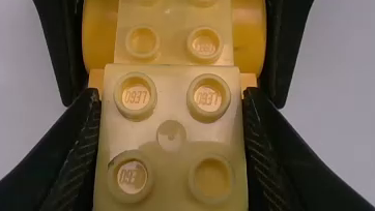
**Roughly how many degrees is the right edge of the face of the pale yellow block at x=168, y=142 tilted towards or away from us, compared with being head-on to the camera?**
Away by 1°.

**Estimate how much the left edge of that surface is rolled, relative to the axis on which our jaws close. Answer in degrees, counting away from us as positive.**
-1

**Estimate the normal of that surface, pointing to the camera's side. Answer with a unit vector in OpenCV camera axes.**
(0.06, -0.20, -0.98)

